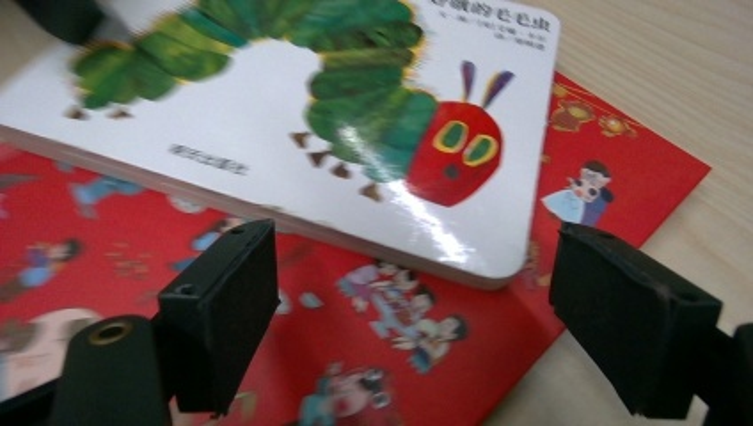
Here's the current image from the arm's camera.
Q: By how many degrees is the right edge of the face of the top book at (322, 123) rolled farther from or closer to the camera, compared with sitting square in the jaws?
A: Farther by 1 deg.
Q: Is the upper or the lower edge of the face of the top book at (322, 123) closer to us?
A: Lower.
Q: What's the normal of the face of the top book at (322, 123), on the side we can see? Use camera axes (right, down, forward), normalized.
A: [0.03, -0.48, -0.88]
